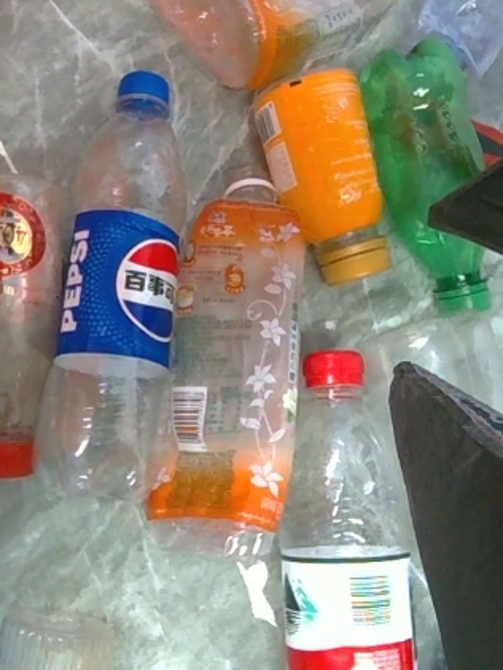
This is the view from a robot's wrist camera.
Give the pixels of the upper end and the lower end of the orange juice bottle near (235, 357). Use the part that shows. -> (253, 169) and (217, 554)
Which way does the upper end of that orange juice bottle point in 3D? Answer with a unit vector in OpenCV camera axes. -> x=0.08, y=-0.95, z=0.30
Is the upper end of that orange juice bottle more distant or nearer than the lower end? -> more distant
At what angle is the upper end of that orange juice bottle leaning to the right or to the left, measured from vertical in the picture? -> 5° right
